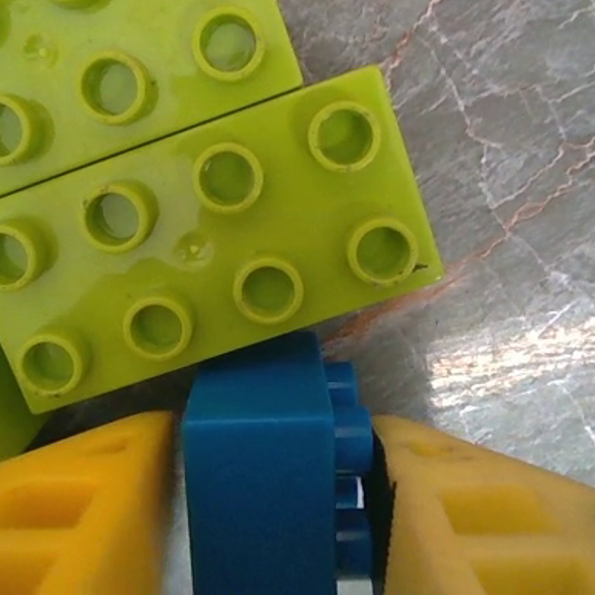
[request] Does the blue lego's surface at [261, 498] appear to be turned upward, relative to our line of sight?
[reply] No
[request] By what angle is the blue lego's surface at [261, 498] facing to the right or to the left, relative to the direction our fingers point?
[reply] Right by 1°
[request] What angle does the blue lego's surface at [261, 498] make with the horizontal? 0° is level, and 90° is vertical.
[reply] 2°
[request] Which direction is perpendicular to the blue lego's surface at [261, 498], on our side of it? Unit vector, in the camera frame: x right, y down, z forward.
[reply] [0.04, 0.24, -0.97]
